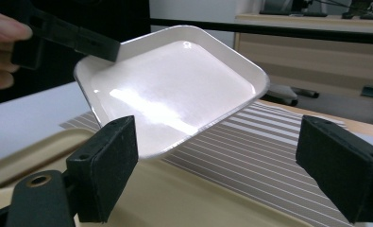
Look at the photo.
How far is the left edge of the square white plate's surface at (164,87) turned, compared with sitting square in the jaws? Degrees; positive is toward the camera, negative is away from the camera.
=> 2
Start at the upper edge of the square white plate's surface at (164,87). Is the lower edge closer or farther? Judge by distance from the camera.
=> Closer
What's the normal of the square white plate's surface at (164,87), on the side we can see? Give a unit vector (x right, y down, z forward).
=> [-0.01, -0.61, -0.79]
